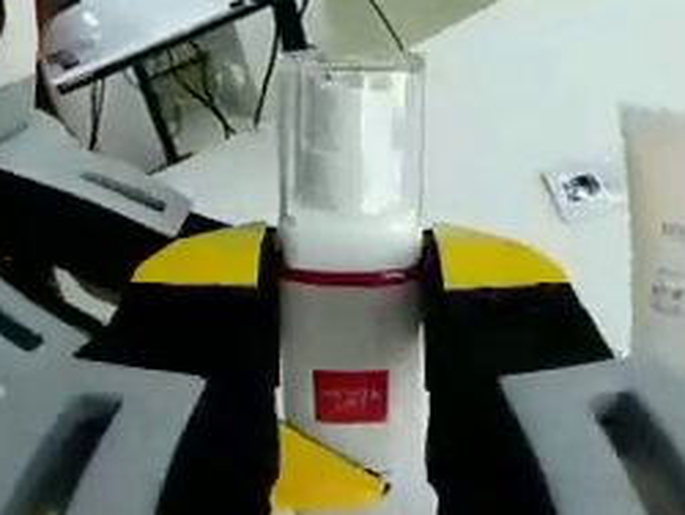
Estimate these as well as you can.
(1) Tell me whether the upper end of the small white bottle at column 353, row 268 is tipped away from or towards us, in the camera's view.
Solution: Towards us.
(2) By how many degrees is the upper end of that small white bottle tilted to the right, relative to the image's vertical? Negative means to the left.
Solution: 0
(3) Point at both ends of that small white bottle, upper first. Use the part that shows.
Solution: column 352, row 53 and column 354, row 478
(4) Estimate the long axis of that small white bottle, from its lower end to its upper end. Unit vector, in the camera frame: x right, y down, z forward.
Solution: (0.00, -0.95, -0.32)
